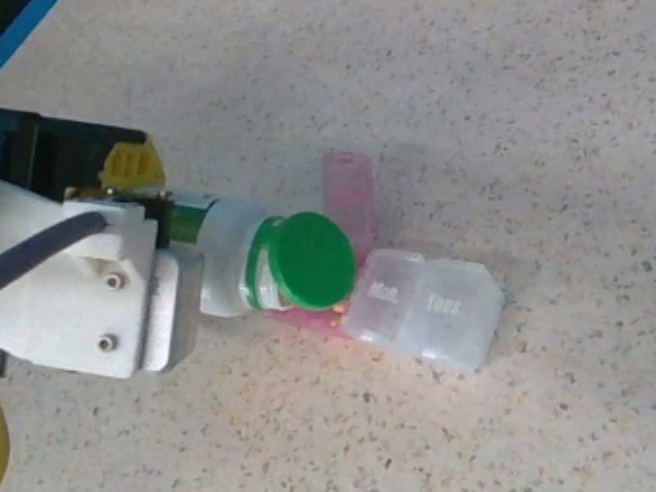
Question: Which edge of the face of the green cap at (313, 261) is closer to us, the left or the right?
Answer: left

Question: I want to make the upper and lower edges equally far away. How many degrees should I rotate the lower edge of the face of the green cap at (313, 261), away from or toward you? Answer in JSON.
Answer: {"turn": "away", "degrees": 2}

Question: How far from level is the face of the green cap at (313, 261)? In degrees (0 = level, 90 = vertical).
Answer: 70 degrees

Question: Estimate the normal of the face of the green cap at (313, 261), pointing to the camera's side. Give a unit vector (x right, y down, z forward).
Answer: x=0.55, y=-0.04, z=-0.83

